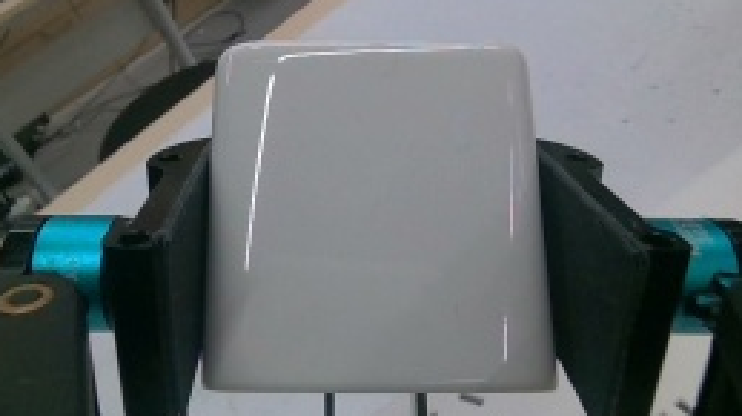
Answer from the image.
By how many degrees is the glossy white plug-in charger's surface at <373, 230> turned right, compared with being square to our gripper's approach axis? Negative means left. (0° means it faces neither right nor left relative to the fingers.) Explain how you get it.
Normal (right, down, forward): x=0.07, y=-0.17, z=-0.98
Fingers: x=-0.09, y=-0.34, z=0.94
Result: -2

